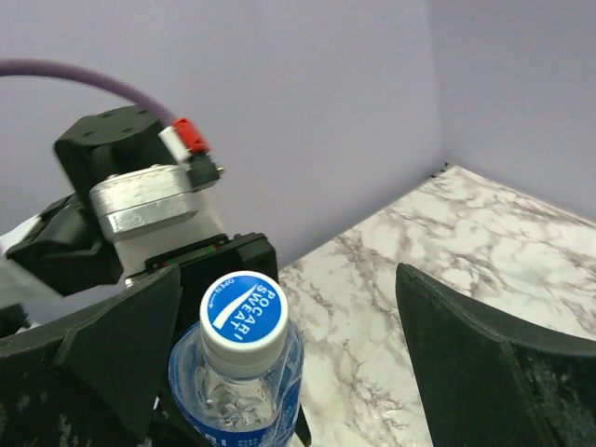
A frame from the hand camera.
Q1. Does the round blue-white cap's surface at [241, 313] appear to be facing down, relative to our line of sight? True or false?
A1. False.

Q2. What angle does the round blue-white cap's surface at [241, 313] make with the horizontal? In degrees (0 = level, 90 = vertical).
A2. 27 degrees.

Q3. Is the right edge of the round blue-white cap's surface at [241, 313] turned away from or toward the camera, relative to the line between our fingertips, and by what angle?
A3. Away from the camera by 6 degrees.

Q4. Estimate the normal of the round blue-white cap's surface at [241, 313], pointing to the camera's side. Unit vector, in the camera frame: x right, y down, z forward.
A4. [0.08, -0.58, -0.81]

